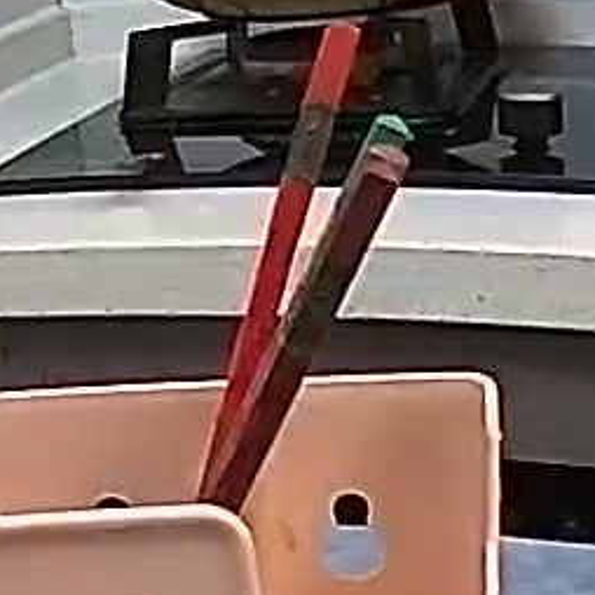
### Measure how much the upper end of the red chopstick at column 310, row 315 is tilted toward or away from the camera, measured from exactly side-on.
32° toward

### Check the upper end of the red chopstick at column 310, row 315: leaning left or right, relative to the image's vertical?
right

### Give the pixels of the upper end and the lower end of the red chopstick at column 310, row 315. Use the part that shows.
column 403, row 124 and column 219, row 509

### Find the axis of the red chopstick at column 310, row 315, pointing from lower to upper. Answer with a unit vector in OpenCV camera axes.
[0.36, -0.78, -0.51]

